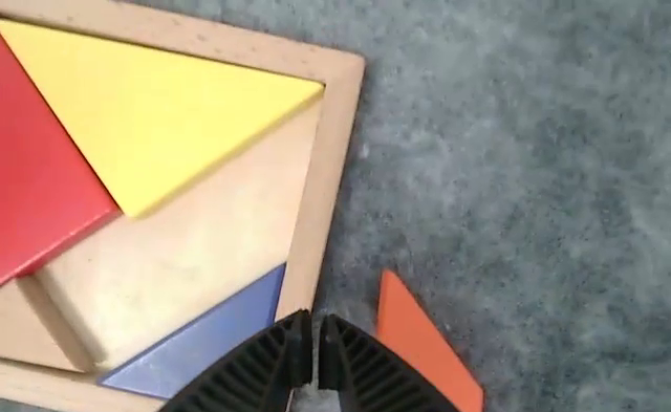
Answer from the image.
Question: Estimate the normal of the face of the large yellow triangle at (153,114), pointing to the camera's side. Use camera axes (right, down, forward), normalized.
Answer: x=0.01, y=-0.01, z=-1.00

